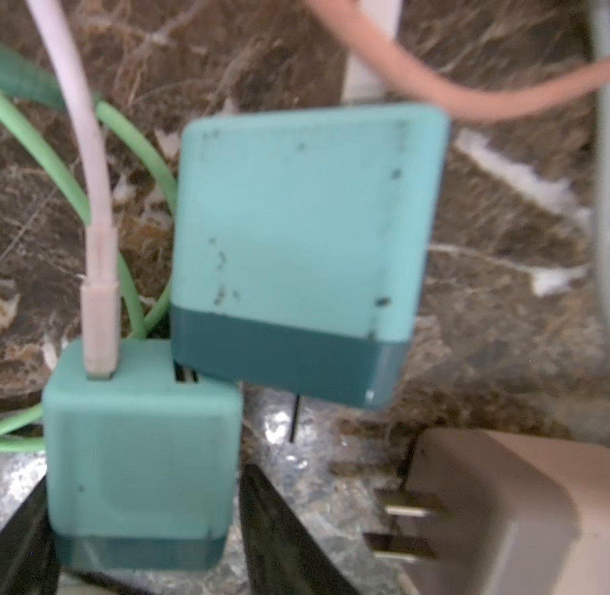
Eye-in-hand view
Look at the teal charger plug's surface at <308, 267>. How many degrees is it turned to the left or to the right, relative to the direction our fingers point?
Left by 25°.
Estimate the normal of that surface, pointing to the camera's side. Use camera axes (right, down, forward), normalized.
[0.00, 0.18, -0.98]
